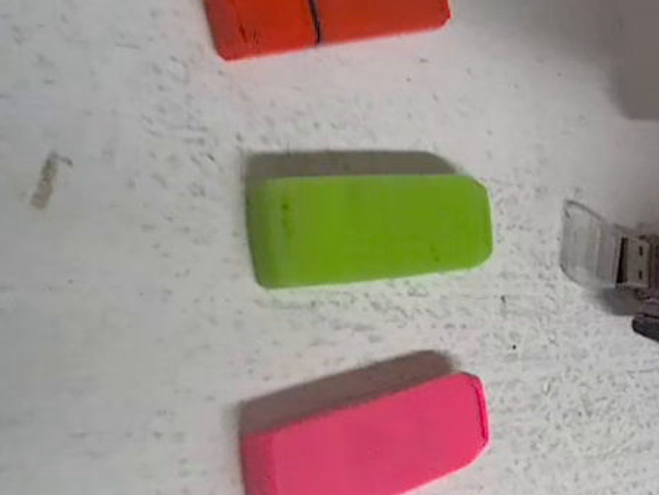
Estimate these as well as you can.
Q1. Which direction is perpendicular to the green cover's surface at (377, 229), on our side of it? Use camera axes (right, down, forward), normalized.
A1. [0.64, -0.07, -0.76]

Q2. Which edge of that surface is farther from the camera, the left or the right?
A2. The right edge.

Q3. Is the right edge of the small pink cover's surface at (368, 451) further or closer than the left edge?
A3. Further.

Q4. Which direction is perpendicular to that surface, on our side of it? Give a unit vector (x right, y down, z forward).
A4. [0.65, -0.12, -0.75]

